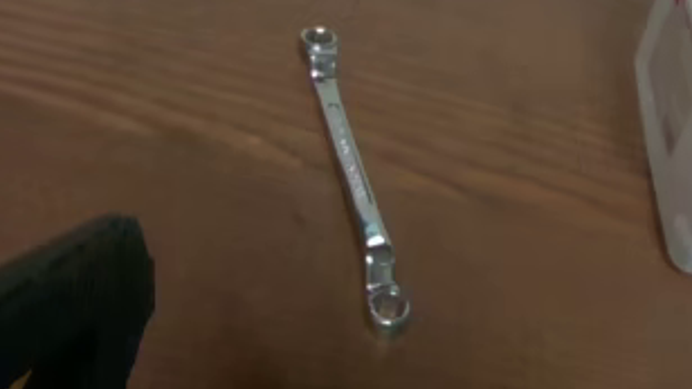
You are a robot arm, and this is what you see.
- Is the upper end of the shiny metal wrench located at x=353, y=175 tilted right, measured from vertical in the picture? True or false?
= false
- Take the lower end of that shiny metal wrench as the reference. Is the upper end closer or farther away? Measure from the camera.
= farther away
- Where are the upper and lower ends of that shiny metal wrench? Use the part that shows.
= x=310, y=28 and x=399, y=331
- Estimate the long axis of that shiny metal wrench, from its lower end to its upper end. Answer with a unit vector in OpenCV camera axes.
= x=-0.23, y=-0.75, z=0.63
